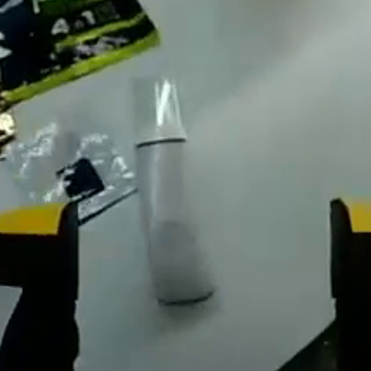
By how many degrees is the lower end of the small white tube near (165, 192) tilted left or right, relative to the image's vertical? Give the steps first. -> Ends: lower (180, 303); upper (153, 78)
Result: right by 7°
